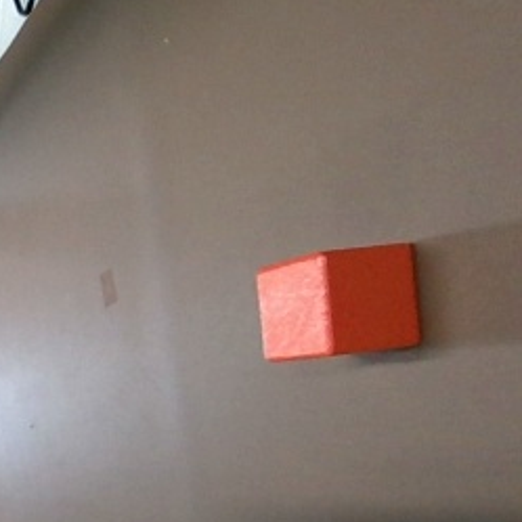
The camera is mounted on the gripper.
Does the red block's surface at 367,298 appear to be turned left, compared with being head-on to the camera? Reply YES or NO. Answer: NO
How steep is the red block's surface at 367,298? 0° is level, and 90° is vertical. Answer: 89 degrees.
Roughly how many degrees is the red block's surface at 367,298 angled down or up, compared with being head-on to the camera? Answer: Up by 8 degrees.
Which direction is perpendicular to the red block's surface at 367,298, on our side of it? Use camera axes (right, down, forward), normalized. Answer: x=0.55, y=-0.15, z=-0.82
